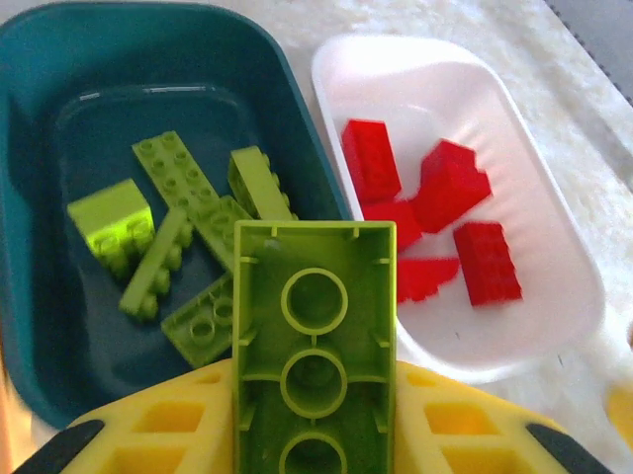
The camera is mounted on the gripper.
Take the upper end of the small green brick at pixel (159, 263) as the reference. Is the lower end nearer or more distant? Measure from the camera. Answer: nearer
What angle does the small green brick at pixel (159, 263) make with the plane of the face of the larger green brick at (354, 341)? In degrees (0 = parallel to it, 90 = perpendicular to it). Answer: 21°
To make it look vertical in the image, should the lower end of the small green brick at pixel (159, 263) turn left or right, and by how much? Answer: turn it right by 27°
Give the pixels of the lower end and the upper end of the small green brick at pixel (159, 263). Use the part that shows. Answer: (131, 318) and (186, 212)
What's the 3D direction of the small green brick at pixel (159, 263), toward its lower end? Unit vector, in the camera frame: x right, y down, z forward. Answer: (-0.27, 0.84, -0.48)
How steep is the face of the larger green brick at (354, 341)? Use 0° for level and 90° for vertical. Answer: 25°
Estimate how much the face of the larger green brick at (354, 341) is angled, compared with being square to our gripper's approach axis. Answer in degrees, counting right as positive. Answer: -3
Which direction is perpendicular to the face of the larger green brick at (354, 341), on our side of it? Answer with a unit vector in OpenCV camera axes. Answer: (-0.03, -0.14, -0.99)
